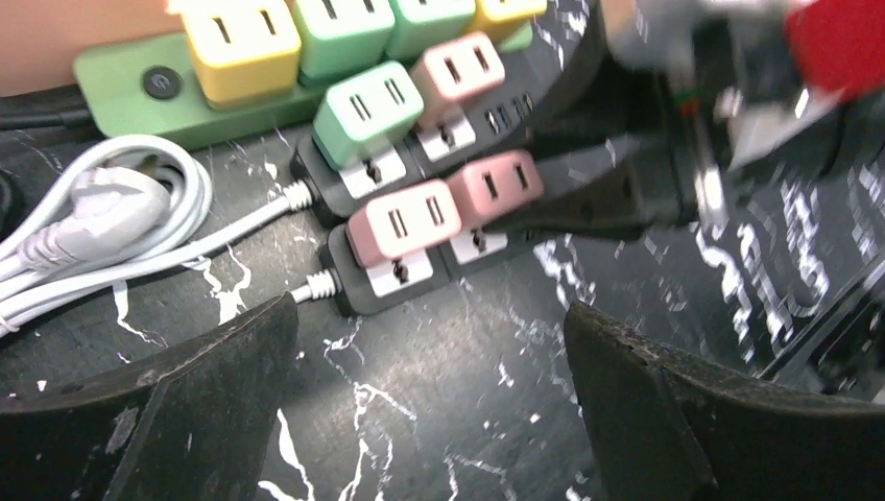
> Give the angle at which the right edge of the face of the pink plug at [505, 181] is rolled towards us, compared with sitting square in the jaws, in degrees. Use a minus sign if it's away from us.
-18
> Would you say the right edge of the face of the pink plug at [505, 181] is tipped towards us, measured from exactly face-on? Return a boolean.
false
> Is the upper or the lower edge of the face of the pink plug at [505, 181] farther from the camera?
upper
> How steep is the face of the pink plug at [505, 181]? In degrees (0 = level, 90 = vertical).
3°
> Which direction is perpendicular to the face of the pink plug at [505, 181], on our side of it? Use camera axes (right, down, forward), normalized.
[0.33, -0.14, -0.93]
